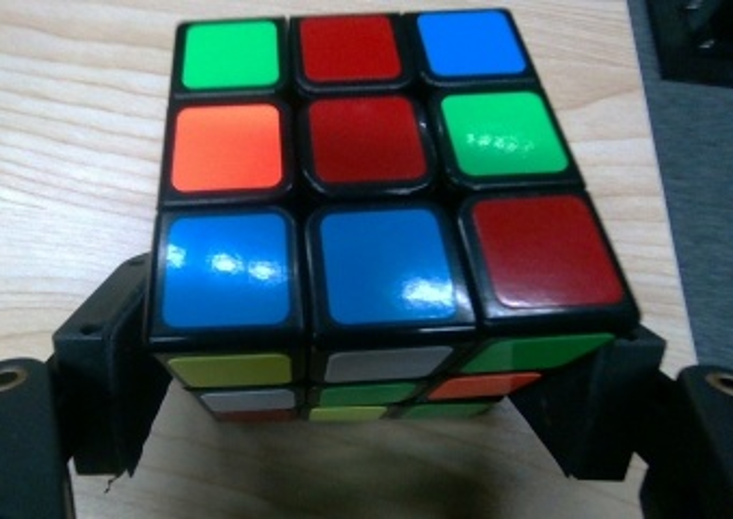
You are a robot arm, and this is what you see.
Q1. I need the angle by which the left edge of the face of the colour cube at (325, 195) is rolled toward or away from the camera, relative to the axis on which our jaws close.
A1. 1 deg away

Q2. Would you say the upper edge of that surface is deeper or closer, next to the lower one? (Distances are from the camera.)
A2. Deeper

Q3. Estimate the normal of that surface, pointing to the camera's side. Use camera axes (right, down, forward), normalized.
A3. (0.15, -0.43, -0.89)

